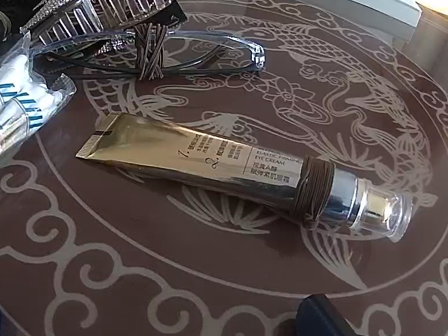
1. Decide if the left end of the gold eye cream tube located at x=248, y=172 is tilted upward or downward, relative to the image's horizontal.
Upward
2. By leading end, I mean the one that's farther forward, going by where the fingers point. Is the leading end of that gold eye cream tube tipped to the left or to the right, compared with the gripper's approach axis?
To the left
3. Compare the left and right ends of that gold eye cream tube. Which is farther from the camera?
The left end
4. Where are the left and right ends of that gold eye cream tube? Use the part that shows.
x=82, y=129 and x=408, y=222
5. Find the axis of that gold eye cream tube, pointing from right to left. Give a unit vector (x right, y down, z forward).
(-0.94, -0.26, 0.23)
